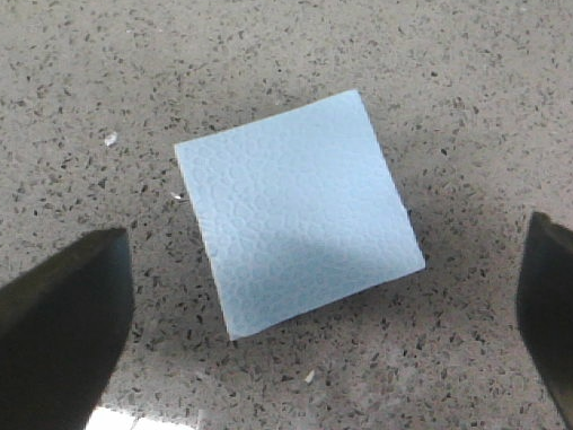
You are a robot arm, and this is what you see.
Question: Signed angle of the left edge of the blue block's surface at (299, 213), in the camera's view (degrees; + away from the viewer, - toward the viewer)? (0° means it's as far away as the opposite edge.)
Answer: -6

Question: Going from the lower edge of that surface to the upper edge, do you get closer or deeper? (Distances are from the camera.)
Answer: Deeper

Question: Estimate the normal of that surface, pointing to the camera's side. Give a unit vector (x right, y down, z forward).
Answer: x=0.08, y=-0.14, z=-0.99

